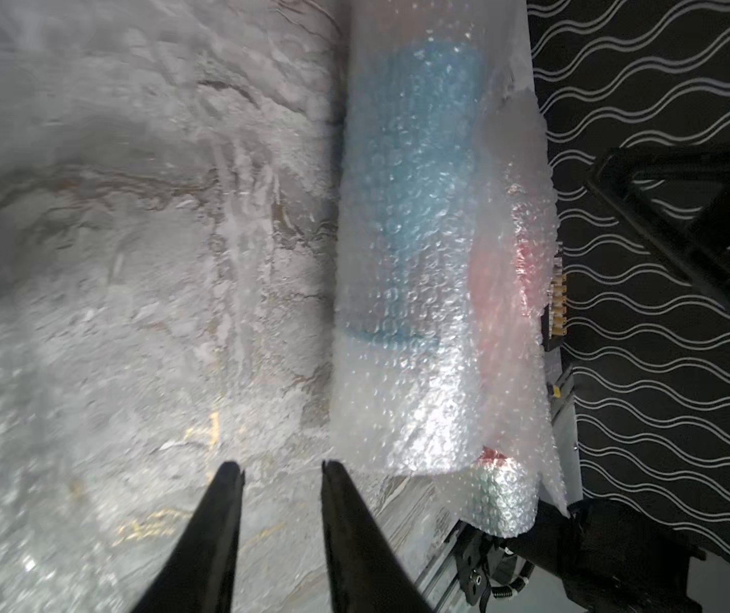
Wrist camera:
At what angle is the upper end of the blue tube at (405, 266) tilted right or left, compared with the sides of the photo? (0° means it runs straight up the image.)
Right by 2°

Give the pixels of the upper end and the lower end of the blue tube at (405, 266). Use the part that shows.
(411, 35) and (399, 476)

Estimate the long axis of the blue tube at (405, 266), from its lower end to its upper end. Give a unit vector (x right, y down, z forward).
x=0.03, y=-1.00, z=-0.05

